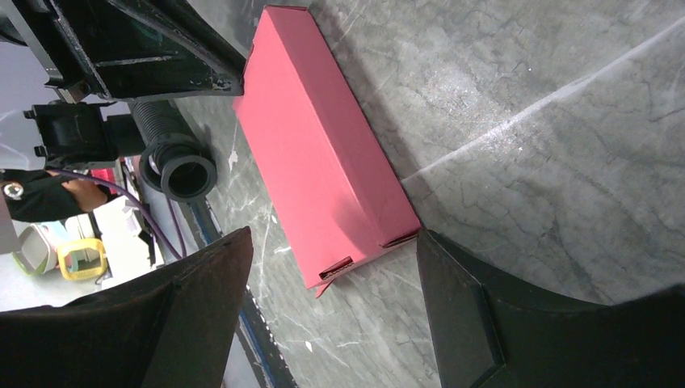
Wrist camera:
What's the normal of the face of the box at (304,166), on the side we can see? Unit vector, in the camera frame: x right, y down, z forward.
[-0.79, 0.22, -0.56]
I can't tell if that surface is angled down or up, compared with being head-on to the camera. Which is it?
Down
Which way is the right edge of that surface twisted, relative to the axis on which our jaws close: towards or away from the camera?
Towards
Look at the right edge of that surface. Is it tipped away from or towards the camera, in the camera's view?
Towards
